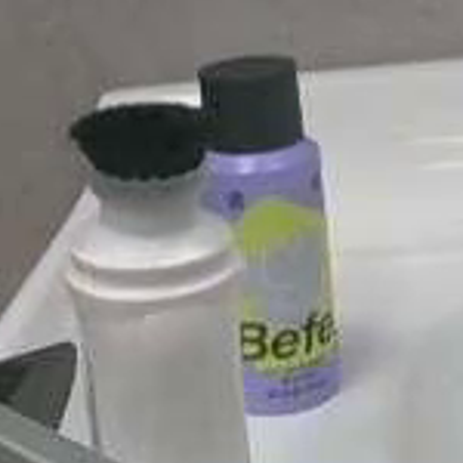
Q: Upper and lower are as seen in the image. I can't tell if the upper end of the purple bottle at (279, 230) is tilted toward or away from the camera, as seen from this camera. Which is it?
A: Toward the camera.
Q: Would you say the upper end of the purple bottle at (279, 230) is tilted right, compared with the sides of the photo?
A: Nope.
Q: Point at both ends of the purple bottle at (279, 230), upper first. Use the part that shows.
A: (248, 55) and (310, 411)
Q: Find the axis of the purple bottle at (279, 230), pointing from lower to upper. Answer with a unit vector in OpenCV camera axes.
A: [-0.17, -0.95, -0.28]
